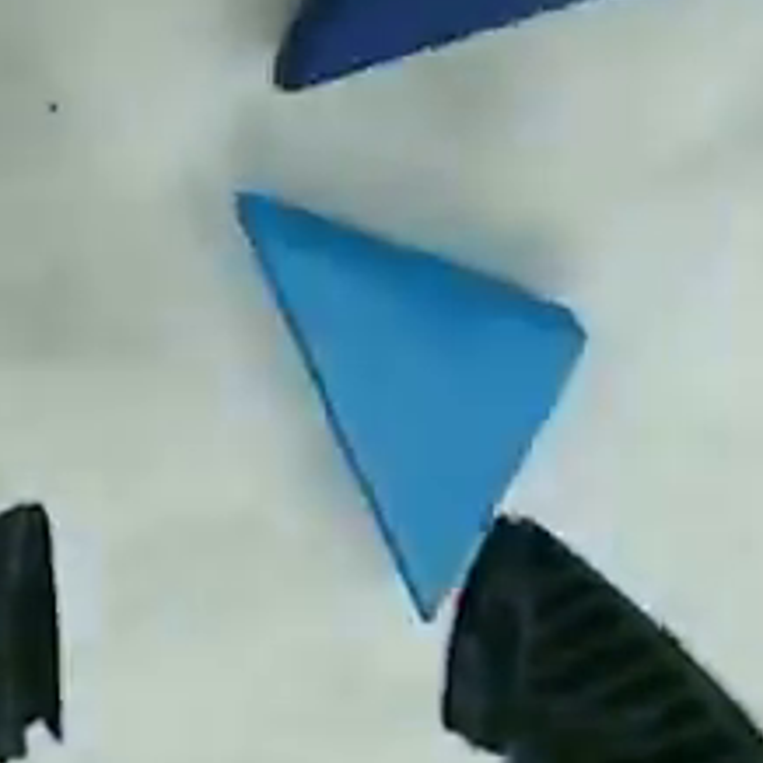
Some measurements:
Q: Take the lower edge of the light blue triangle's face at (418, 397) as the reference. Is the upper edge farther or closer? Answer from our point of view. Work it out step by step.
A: Normal (right, down, forward): [0.20, 0.39, -0.90]
Result: closer
